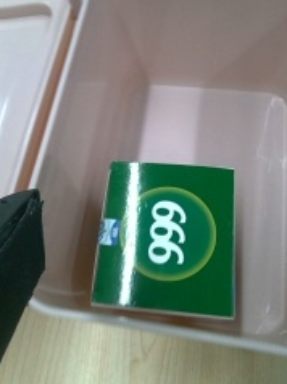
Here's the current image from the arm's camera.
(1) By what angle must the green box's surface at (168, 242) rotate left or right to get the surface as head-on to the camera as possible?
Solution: Turn it 1 degree right.
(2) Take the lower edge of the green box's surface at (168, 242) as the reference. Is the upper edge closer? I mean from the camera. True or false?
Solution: False.
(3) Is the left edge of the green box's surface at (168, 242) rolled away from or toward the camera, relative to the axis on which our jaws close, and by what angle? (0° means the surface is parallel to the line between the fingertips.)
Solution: 6 degrees away.
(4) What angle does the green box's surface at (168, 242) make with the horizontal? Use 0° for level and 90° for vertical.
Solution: 2 degrees.
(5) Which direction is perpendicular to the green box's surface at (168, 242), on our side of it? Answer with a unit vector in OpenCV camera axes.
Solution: x=-0.08, y=-0.37, z=-0.93
